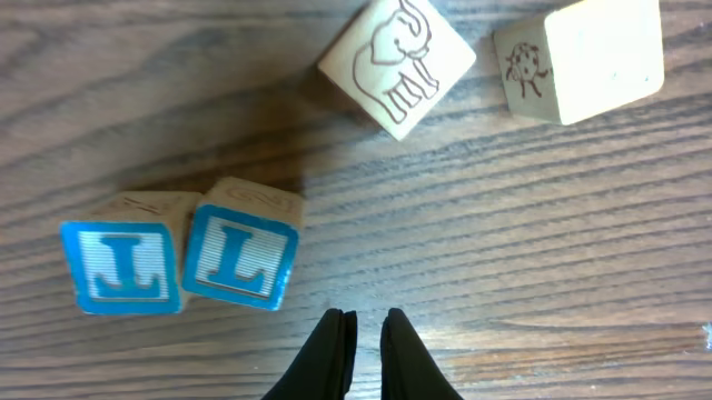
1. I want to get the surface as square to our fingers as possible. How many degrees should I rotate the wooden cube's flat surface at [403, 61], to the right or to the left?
Turn it to the left by 5 degrees.
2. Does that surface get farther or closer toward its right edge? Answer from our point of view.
Farther.
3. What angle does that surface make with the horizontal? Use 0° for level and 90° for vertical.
1 degree.
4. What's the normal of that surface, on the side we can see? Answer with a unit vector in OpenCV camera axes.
(0.07, 0.31, -0.95)
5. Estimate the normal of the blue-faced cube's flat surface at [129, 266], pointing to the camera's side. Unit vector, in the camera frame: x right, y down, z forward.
(0.06, 0.30, -0.95)
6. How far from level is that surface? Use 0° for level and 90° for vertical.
1 degree.
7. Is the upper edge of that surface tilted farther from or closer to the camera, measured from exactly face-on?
Closer to the camera.
